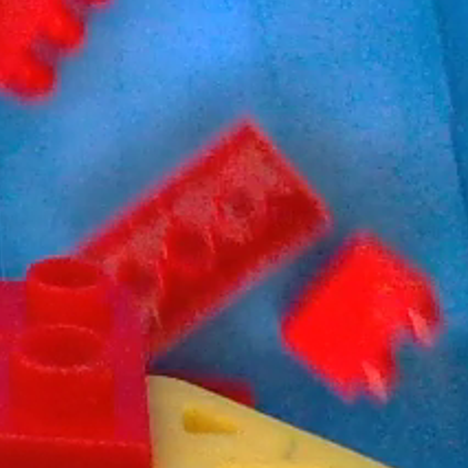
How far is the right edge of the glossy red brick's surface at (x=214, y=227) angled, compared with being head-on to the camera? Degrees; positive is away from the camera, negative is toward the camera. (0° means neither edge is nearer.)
-7
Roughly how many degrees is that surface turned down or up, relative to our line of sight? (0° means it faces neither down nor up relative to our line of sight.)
1 deg up.
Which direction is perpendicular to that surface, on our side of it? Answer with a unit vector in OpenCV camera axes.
x=-0.11, y=-0.01, z=-0.99
